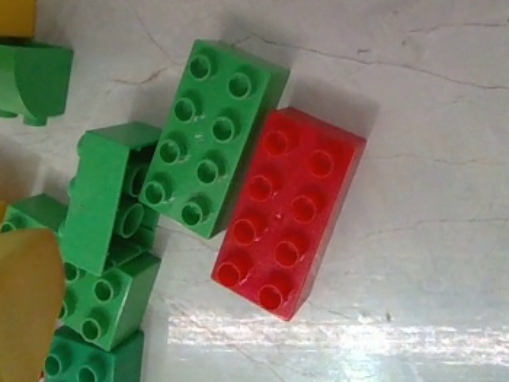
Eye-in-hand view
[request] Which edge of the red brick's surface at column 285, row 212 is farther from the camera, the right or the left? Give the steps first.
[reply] Normal (right, down, forward): [-0.34, 0.21, -0.92]
Result: The left edge
